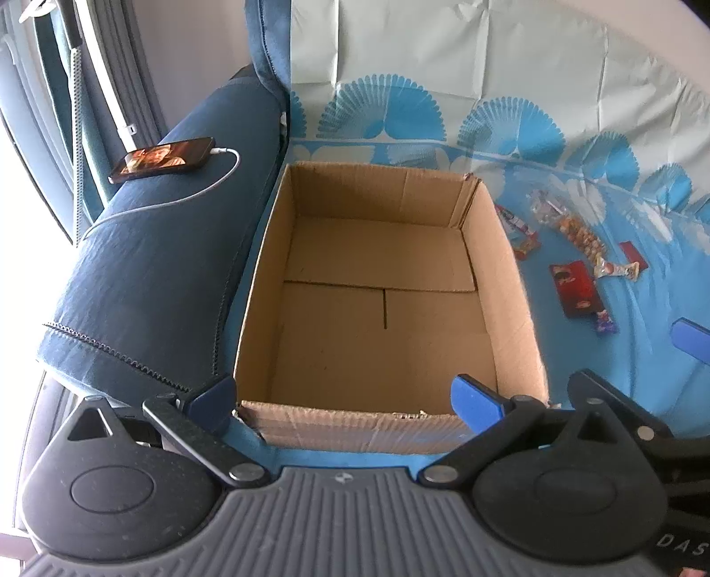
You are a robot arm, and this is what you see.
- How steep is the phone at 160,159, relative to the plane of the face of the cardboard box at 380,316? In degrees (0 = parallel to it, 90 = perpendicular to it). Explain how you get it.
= Ends: right 215,150; left 107,172
Axis, left to right (right, down, forward): (0.99, -0.06, 0.11)
Other normal: (0.05, -0.58, -0.81)
Result: 0 deg
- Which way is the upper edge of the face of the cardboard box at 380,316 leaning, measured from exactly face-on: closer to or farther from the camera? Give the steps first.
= Normal (right, down, forward): (0.05, -0.58, -0.81)
Result: farther
